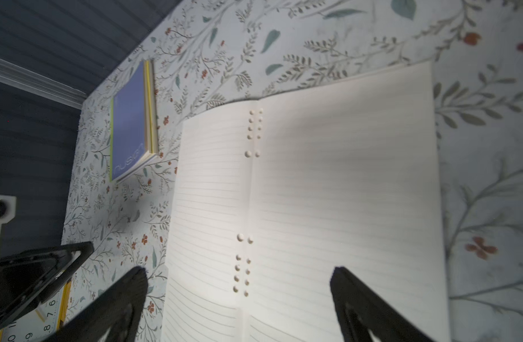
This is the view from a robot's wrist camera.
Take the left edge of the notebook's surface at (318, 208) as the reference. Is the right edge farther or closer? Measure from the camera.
Closer.
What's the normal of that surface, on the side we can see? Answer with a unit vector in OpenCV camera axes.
(-0.45, -0.18, -0.87)
